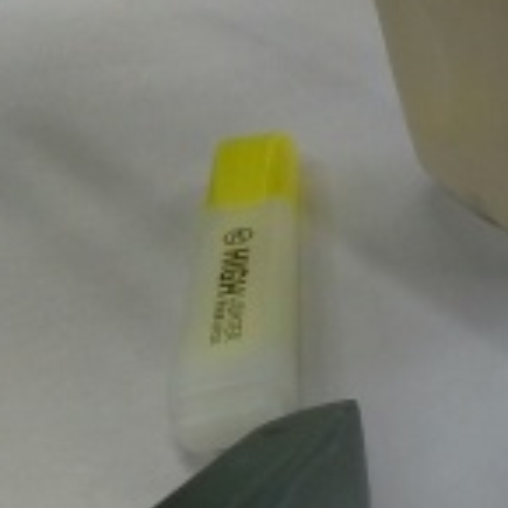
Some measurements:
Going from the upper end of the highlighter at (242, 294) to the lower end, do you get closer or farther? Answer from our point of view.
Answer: closer
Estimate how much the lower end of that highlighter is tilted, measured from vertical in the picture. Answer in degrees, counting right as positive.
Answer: -7
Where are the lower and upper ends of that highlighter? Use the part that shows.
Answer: (224, 456) and (262, 130)
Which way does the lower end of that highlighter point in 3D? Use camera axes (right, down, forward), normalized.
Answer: [-0.08, 0.58, -0.81]
